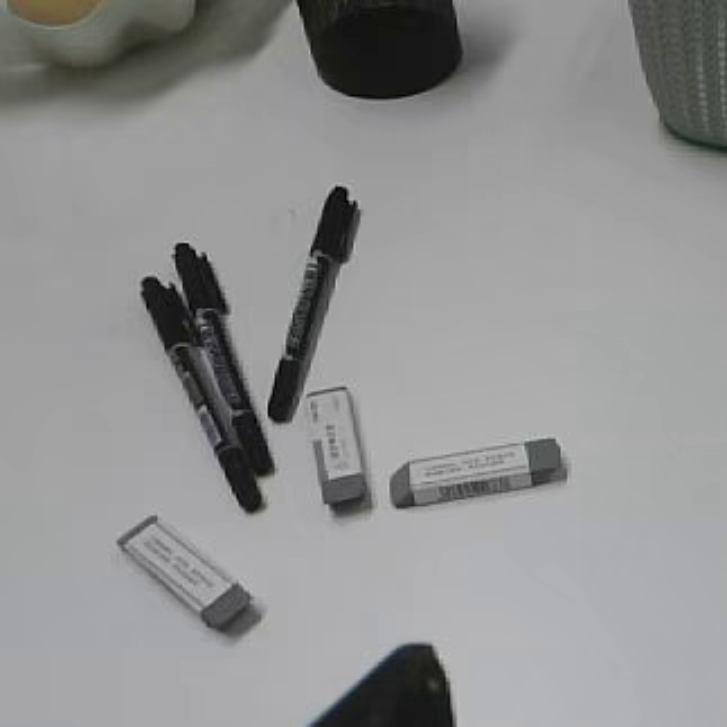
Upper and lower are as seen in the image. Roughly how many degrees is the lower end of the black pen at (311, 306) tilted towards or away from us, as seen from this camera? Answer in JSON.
{"direction": "towards", "degrees": 43}
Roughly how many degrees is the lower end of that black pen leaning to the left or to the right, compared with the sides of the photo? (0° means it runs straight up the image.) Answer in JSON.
{"direction": "left", "degrees": 17}
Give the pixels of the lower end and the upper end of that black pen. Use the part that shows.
(275, 421) and (347, 189)
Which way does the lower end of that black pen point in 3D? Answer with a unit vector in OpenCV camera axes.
(-0.20, 0.73, -0.65)
